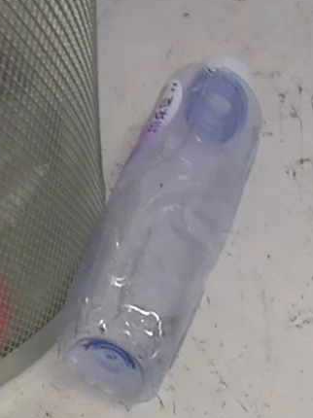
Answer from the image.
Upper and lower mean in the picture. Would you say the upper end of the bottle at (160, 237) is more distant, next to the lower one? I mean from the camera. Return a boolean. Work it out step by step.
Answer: Ends: upper (237, 60); lower (95, 389)
Axis, lower to upper (right, down, forward): x=0.33, y=-0.63, z=0.70
Result: true
